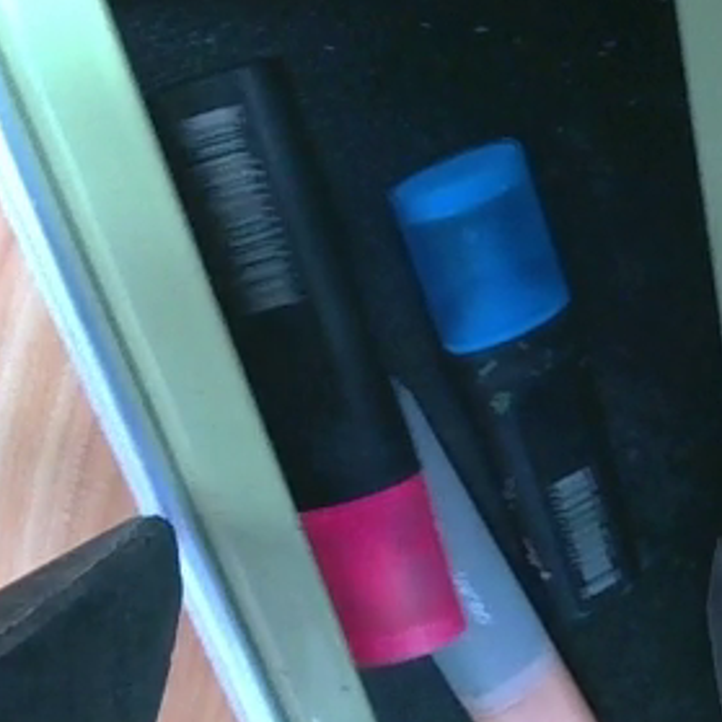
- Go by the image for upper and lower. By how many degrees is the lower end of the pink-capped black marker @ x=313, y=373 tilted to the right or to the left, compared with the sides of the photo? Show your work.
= Ends: lower x=413, y=658; upper x=209, y=76
Result: Right by 19 deg.
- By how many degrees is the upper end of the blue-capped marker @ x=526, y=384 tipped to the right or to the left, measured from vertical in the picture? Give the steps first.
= Ends: upper x=447, y=158; lower x=605, y=608
Result: Left by 19 deg.
